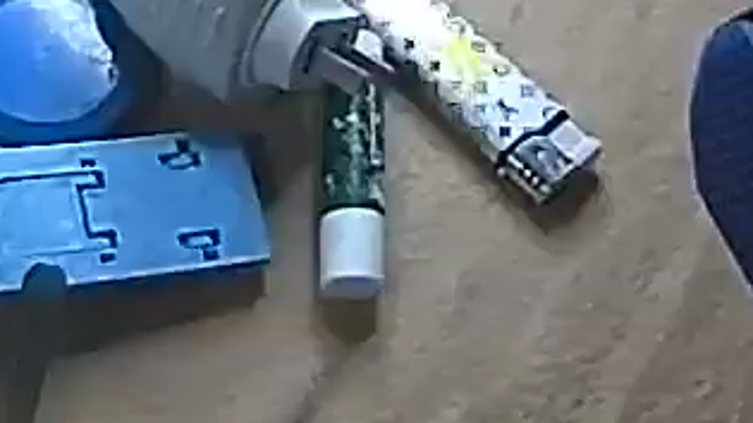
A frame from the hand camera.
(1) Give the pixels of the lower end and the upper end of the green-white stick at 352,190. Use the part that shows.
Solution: 349,302 and 355,77
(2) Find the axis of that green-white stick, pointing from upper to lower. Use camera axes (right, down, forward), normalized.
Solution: (0.00, 0.91, -0.43)
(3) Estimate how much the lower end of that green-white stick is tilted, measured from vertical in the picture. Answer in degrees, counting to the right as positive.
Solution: -1
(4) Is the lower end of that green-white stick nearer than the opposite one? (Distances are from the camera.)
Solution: Yes
